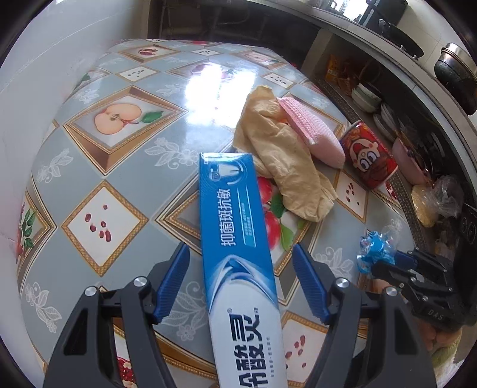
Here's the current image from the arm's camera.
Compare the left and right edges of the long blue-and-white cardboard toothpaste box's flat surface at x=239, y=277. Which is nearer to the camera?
the left edge
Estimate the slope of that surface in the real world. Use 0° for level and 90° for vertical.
3°
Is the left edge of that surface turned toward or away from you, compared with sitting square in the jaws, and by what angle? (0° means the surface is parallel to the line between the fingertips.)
10° toward me
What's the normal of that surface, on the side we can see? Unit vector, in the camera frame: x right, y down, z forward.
[0.18, -0.50, -0.85]
